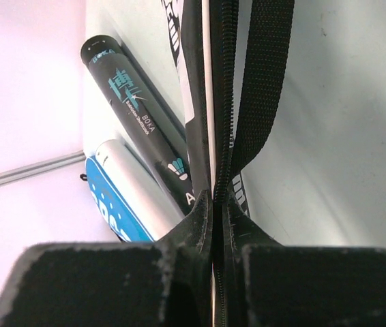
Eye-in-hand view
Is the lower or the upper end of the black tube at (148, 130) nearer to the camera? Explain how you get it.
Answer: Ends: lower (194, 209); upper (94, 36)
Axis, upper to lower (right, down, forward): [0.49, 0.80, -0.34]
Result: The lower end.
